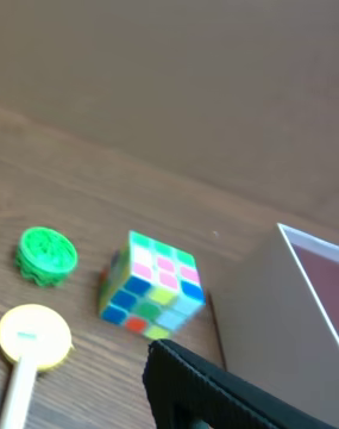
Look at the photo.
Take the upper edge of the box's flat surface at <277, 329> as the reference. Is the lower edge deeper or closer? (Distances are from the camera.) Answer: closer
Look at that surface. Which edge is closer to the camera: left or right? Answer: right
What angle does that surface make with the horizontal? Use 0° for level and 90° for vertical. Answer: 89 deg
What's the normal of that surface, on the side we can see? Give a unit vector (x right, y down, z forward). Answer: [-0.87, -0.38, -0.31]
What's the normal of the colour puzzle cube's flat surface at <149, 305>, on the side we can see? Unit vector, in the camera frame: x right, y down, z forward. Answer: [0.07, 0.56, -0.82]
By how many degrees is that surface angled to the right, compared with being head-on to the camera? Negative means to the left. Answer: 0
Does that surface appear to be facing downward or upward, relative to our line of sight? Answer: down
